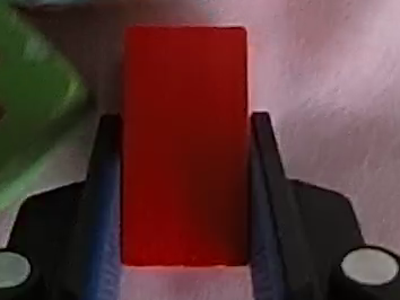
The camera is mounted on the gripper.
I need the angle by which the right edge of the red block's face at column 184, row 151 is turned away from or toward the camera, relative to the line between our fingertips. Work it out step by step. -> Normal (right, down, forward): x=0.03, y=-0.08, z=-1.00
Line between the fingertips: x=1.00, y=0.00, z=0.03
Result: 0 degrees
